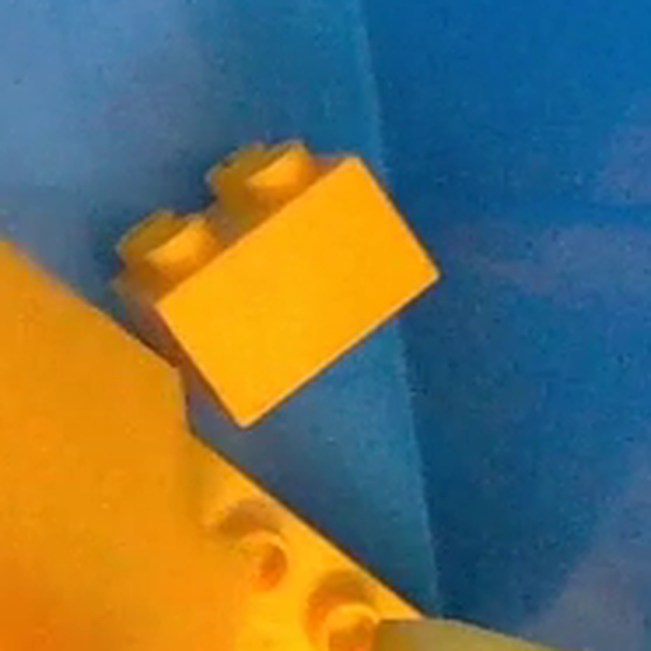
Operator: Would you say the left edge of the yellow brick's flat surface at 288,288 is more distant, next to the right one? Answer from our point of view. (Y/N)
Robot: N
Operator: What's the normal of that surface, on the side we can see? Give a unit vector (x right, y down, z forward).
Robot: (0.31, 0.14, -0.94)
